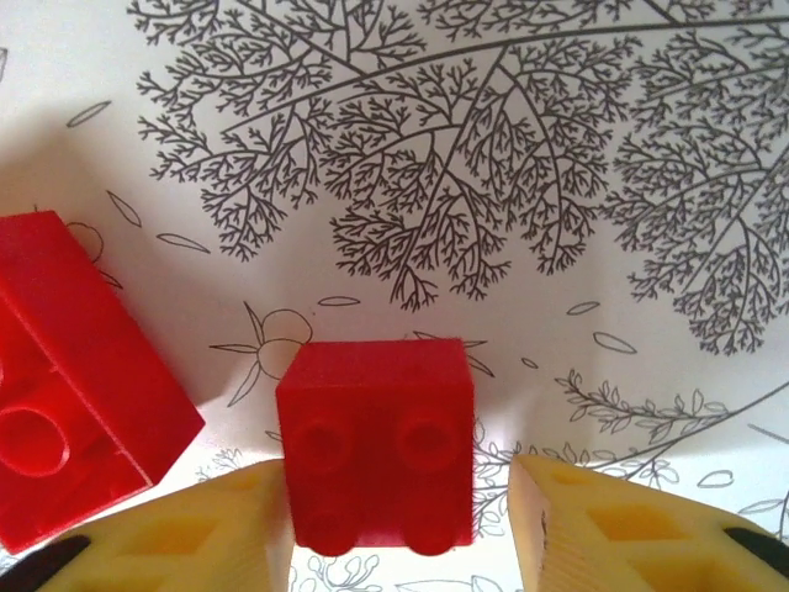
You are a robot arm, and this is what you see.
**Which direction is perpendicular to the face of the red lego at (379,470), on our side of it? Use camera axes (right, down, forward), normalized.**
x=-0.05, y=0.24, z=-0.97

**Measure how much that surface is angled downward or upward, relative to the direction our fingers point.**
11 degrees upward.

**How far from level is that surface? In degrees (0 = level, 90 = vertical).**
2 degrees.

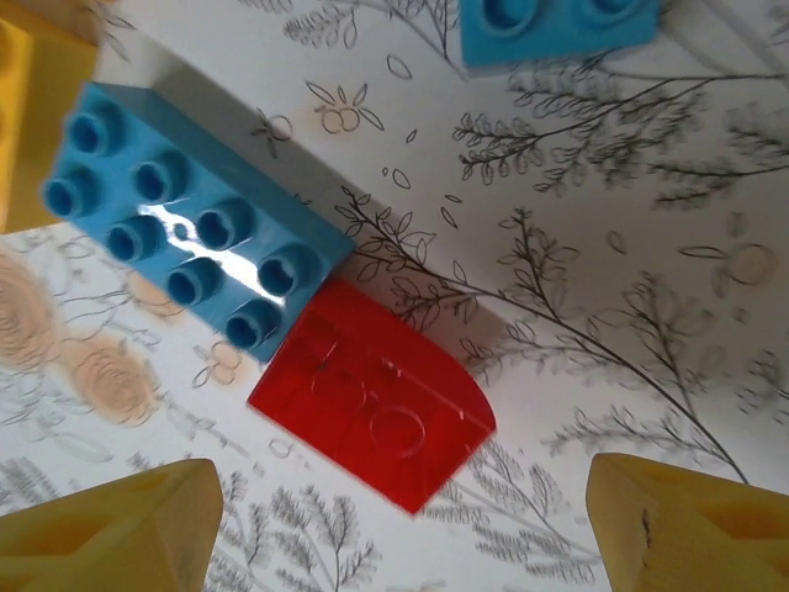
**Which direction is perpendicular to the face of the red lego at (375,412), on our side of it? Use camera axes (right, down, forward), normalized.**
x=-0.24, y=0.29, z=-0.93

